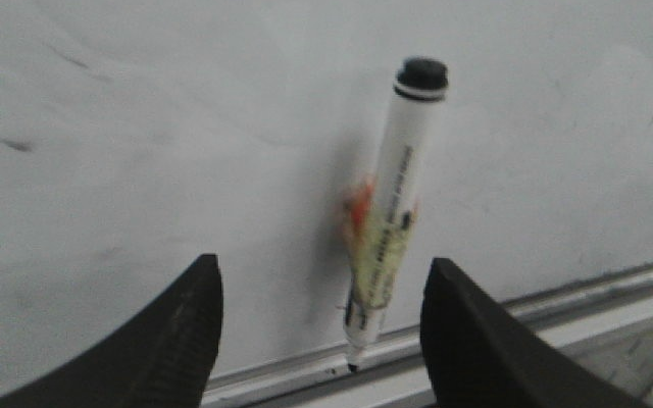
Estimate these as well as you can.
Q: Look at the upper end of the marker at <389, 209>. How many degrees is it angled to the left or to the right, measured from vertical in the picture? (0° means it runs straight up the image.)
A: 13° right
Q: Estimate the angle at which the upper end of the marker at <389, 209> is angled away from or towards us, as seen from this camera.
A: 40° towards
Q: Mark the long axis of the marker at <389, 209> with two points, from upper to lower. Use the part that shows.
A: <426, 58> and <351, 371>
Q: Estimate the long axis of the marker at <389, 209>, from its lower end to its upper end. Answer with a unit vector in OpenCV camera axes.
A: (0.13, -0.79, -0.60)
